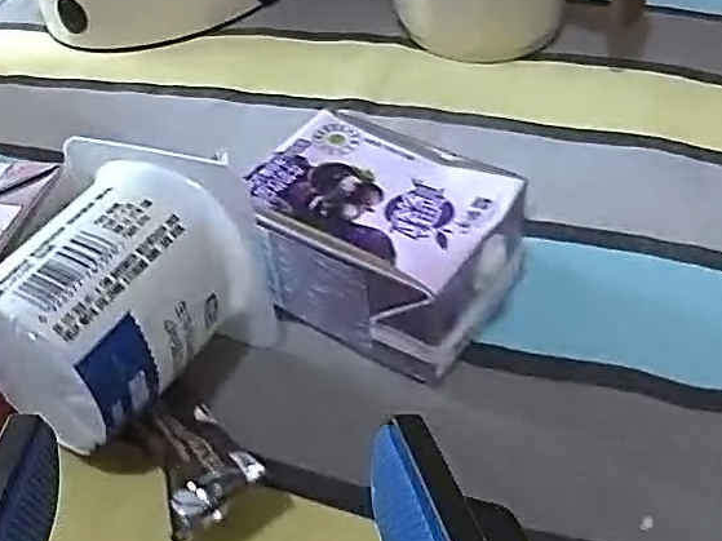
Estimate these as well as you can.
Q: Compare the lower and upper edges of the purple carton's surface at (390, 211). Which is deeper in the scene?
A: upper
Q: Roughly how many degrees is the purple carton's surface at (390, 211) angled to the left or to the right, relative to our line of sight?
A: 2 degrees left
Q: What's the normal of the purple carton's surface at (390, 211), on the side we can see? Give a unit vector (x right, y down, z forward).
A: x=-0.04, y=-0.72, z=-0.69
